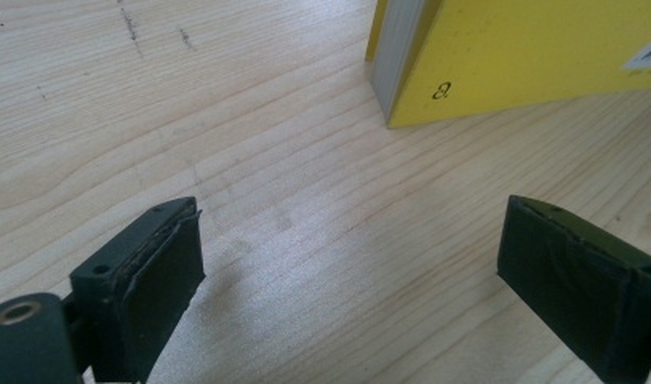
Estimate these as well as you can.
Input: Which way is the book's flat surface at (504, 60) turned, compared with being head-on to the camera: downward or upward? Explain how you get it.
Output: Normal (right, down, forward): (0.24, 0.88, -0.42)
Result: downward
